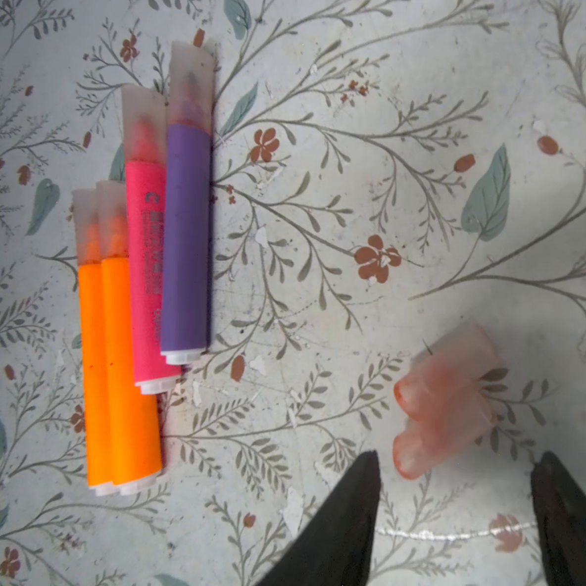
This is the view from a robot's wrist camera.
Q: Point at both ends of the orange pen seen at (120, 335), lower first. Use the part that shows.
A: (136, 492) and (105, 181)
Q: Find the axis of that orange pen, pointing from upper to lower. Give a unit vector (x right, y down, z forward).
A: (0.15, 0.98, -0.15)
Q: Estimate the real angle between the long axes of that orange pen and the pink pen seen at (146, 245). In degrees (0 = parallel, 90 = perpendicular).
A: 5 degrees
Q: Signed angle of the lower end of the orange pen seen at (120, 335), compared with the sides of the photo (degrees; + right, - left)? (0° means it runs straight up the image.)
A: 6
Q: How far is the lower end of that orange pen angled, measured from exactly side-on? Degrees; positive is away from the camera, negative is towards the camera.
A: -7
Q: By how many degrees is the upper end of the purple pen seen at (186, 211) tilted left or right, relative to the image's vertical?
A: right by 1 degree
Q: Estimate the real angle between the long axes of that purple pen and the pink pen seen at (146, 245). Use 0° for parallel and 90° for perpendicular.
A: 5 degrees
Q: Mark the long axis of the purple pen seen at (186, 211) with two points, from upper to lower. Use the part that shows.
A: (190, 44) and (183, 364)
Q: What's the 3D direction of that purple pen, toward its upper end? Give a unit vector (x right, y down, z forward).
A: (0.00, -1.00, 0.05)
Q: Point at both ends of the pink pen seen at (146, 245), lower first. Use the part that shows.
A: (147, 395) and (145, 87)
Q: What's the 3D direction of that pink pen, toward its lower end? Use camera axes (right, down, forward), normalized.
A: (0.06, 0.99, -0.12)
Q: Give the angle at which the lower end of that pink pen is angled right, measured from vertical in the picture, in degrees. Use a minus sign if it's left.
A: 0
